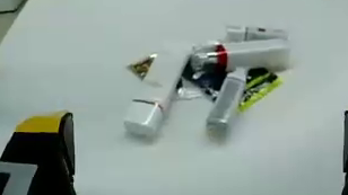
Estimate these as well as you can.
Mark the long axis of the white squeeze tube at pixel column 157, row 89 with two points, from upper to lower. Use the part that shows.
column 180, row 42 and column 135, row 135
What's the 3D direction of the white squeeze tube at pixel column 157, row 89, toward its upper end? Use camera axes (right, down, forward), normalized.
x=0.28, y=-0.71, z=0.65
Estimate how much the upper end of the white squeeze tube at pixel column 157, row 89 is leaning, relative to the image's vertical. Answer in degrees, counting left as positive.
-26
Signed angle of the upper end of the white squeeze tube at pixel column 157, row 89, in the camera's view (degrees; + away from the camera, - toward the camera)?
43
